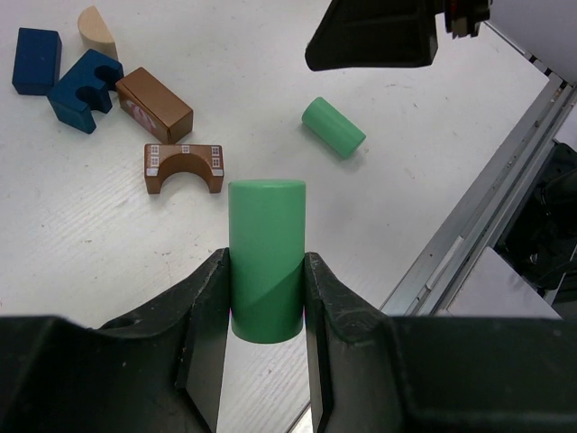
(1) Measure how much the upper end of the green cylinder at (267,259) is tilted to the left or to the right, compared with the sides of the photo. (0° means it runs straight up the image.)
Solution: 1 deg to the left
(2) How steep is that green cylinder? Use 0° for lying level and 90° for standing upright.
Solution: 31 deg
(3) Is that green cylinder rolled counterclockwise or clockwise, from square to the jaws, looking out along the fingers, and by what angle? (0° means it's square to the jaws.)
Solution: 1 deg counterclockwise
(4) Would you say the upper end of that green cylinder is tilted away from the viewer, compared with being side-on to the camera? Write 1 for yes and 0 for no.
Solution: 0
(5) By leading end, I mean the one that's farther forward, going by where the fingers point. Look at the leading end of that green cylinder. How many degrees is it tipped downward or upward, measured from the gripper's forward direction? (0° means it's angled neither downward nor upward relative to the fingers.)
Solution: 50 deg upward
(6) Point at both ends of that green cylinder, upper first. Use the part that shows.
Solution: (266,179) and (269,342)
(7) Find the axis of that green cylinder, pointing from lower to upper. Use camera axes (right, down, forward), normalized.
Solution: x=-0.01, y=-0.98, z=-0.18
